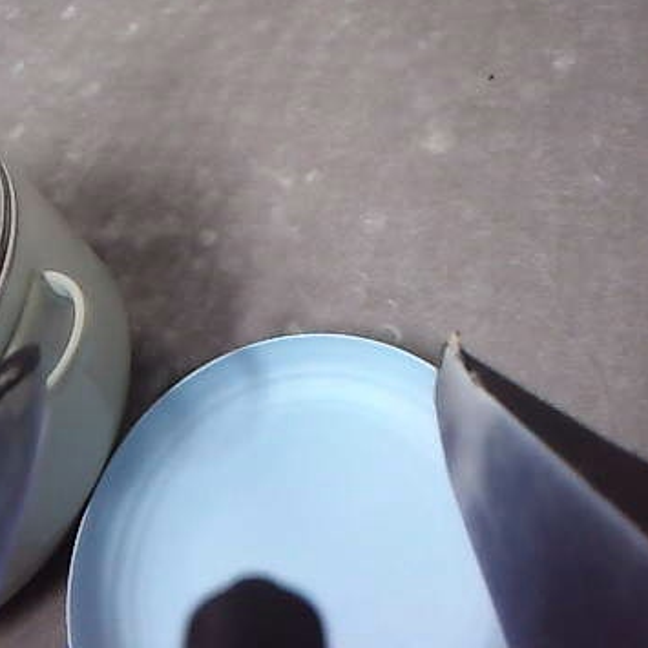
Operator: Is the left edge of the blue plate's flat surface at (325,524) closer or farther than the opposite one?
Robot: farther
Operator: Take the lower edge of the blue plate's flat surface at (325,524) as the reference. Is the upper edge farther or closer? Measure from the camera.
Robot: farther
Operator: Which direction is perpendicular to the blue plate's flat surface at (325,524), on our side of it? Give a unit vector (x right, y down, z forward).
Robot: [-0.26, -0.48, -0.84]
